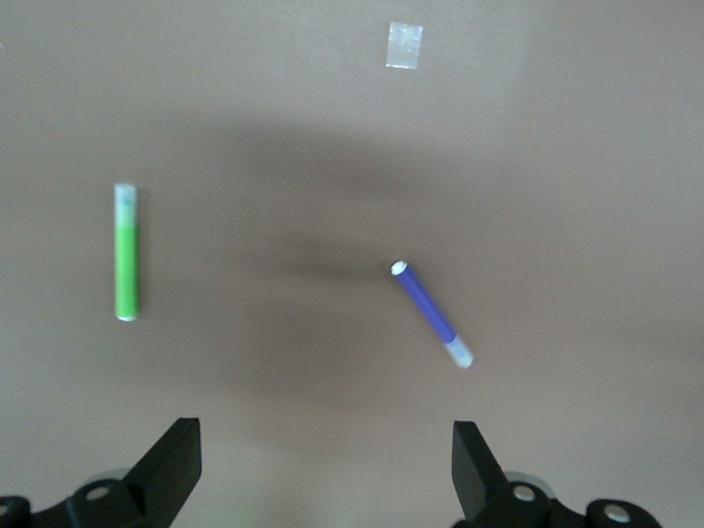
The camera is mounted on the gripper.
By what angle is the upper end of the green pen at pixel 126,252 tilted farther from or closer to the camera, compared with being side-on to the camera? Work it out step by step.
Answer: Ends: upper 124,183; lower 127,321
Axis, lower to upper (right, down, forward): x=0.17, y=-0.92, z=-0.36
Result: Closer by 22°
